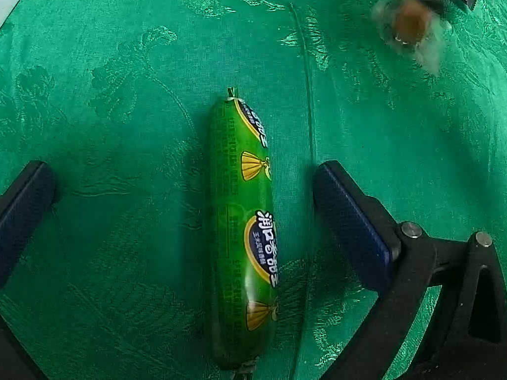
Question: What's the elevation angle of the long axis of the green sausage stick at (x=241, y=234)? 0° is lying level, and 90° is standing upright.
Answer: 2°.

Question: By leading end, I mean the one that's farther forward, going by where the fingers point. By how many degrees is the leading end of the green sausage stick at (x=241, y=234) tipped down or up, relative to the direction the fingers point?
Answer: Up by 41°.

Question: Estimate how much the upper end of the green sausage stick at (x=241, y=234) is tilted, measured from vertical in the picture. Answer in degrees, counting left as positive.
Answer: 0

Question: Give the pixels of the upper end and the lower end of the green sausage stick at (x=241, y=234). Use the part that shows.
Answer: (x=236, y=87) and (x=236, y=376)

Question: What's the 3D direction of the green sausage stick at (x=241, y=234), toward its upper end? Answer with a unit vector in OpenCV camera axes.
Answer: x=-0.05, y=-0.98, z=0.21

